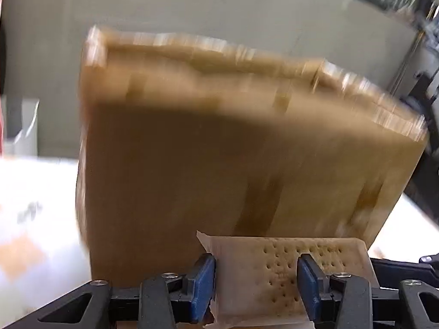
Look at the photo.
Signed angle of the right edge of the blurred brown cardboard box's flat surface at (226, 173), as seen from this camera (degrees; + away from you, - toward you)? 20
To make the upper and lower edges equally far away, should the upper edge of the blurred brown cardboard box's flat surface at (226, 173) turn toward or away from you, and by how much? turn it away from me by 33°
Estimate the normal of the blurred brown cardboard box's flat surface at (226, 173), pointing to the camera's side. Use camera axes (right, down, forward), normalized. [0.27, 0.50, -0.83]
